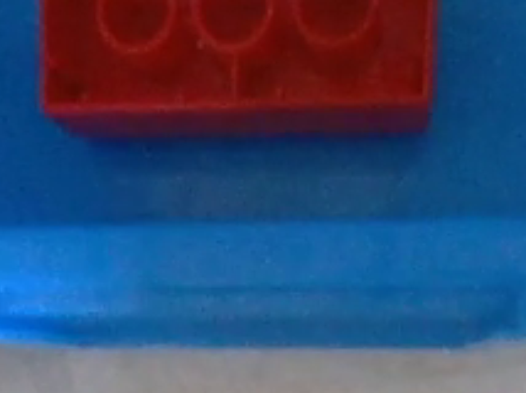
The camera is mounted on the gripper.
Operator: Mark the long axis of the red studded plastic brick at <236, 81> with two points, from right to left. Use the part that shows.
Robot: <432, 83> and <41, 81>
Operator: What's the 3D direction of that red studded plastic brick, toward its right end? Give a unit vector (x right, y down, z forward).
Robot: [0.99, 0.02, -0.11]
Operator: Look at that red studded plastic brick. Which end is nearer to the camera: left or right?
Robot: right
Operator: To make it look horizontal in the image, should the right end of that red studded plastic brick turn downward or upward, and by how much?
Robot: 0 degrees
